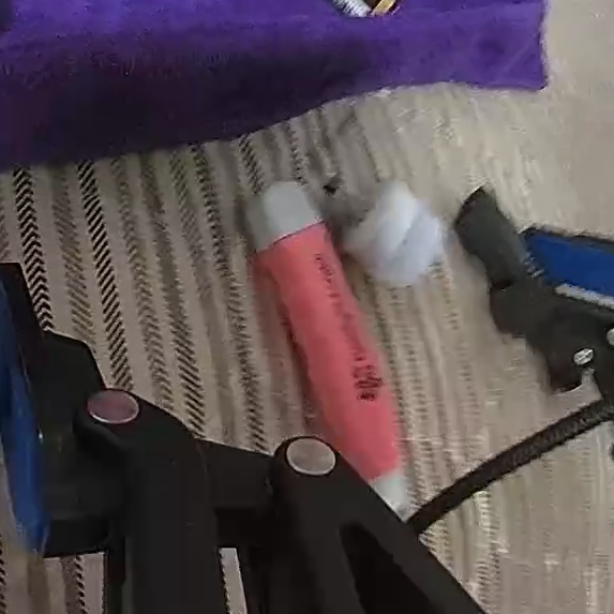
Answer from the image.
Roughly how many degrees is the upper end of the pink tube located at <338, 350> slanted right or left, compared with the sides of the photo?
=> left by 21°
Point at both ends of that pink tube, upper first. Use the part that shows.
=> <268, 188> and <393, 516>
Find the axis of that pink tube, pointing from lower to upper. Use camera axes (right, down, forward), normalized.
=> [-0.42, -0.91, -0.01]
